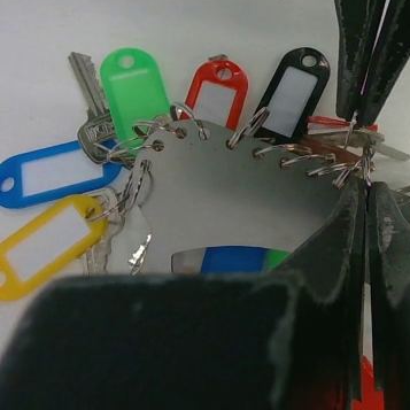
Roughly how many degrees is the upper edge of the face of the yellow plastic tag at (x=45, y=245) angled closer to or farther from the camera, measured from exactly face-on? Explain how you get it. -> Normal (right, down, forward): x=-0.31, y=-0.10, z=-0.95
Result: 3° farther
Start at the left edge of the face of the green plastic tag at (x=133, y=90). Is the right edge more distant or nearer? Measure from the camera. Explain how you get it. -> Normal (right, down, forward): x=-0.19, y=-0.16, z=-0.97
Result: Nearer
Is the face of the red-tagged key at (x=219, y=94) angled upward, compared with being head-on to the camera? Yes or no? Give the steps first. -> Normal (right, down, forward): x=-0.29, y=-0.09, z=-0.95
Result: Yes
